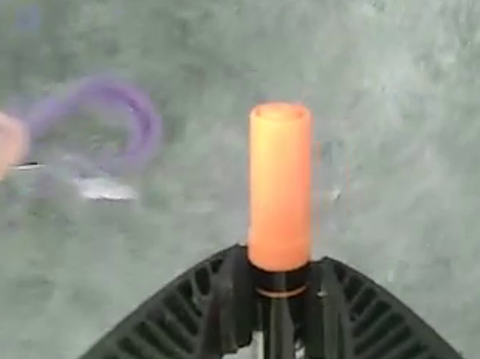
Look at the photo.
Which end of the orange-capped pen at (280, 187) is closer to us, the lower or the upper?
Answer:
Upper.
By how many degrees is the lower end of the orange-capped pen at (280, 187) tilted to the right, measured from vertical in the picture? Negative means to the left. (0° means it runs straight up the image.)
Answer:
-2
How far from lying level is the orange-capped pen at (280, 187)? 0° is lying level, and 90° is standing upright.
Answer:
10°.
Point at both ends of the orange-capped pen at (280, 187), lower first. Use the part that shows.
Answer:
(277, 272) and (282, 103)
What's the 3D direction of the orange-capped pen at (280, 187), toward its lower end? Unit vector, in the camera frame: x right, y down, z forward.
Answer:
(-0.01, 0.94, 0.34)
